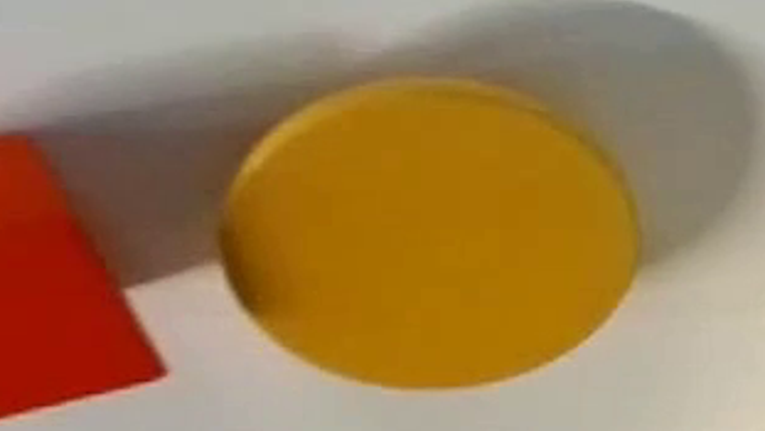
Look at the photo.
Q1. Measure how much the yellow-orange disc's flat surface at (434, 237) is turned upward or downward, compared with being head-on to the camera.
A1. 32° downward

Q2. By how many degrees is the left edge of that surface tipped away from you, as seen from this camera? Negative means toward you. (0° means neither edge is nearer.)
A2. -3

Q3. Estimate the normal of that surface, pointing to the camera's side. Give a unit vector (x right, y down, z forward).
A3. x=0.02, y=0.52, z=-0.85

